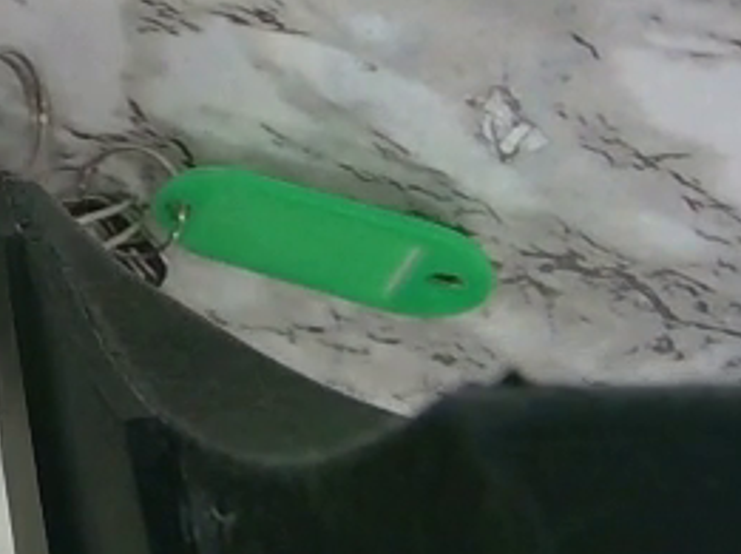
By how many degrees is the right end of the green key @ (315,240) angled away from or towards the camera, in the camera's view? 7 degrees away from the camera
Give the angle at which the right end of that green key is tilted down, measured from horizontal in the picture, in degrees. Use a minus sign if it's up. 16
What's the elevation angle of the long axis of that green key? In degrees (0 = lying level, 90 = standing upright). 2 degrees
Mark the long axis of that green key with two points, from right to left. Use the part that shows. (493,291) and (153,194)
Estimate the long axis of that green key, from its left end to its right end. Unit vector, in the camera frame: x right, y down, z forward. [0.95, 0.26, 0.17]
